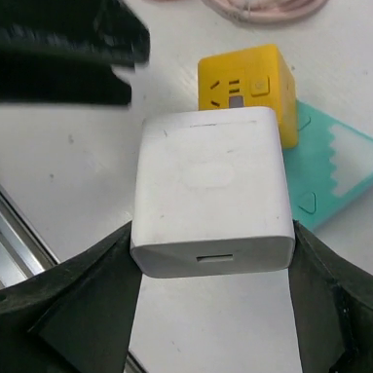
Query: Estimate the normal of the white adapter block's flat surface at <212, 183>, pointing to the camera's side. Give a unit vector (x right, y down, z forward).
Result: (-0.15, -0.52, -0.84)
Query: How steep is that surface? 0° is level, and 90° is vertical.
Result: 24 degrees
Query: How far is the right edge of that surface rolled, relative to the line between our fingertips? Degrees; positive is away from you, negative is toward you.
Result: -3
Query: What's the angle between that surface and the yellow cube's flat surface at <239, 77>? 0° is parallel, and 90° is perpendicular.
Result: 28 degrees
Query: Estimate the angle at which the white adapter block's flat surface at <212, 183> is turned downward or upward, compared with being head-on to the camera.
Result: Upward by 32 degrees
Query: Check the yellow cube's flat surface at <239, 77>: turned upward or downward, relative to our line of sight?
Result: Upward
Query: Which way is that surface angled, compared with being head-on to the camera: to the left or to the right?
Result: To the left
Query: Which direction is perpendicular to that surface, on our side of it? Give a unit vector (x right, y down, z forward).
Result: (-0.45, -0.13, -0.88)
